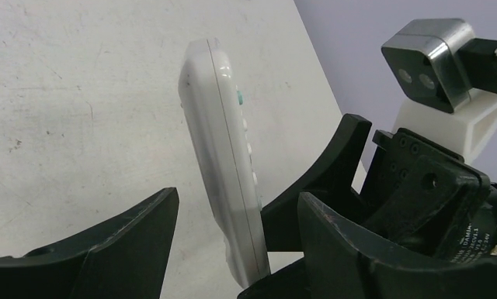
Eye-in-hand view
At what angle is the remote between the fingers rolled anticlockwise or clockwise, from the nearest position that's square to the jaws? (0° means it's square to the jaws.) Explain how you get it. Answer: Ends: upper (198, 40); lower (253, 285)
Axis, lower to upper (right, down, forward): (-0.16, -0.89, -0.43)
Fingers: (0.01, -0.75, 0.66)
Result: 10 degrees anticlockwise
